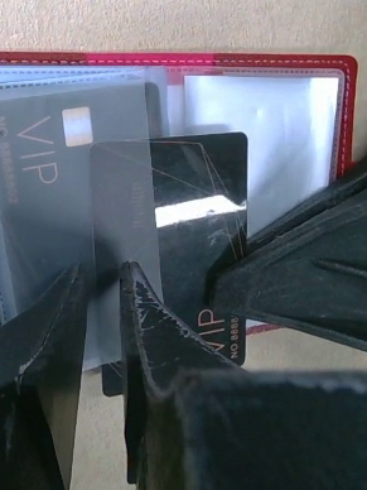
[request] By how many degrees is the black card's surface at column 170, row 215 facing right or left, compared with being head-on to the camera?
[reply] 26° right
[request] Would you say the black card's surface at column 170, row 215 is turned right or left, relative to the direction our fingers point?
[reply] right
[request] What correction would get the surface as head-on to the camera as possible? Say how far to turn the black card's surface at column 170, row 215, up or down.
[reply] turn it 14° up
